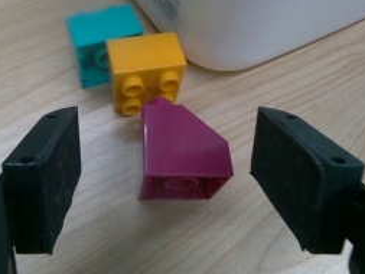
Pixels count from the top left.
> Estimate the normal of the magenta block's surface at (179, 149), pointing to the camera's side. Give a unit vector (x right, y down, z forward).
x=0.20, y=-0.44, z=-0.88
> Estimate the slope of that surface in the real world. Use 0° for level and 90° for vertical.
0°
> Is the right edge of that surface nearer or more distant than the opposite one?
more distant
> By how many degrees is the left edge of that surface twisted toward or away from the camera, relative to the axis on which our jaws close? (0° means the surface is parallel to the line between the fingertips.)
toward by 4°
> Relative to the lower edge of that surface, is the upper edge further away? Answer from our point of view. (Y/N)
Y
